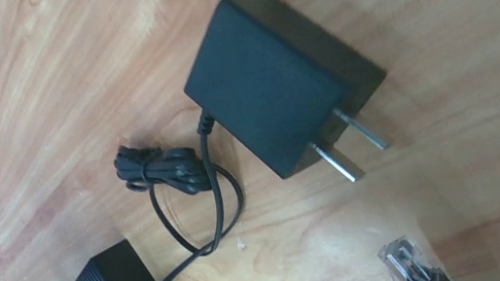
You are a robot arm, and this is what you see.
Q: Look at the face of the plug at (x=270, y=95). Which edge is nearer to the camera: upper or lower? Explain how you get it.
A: Normal (right, down, forward): [-0.55, 0.22, -0.80]
Result: The upper edge.
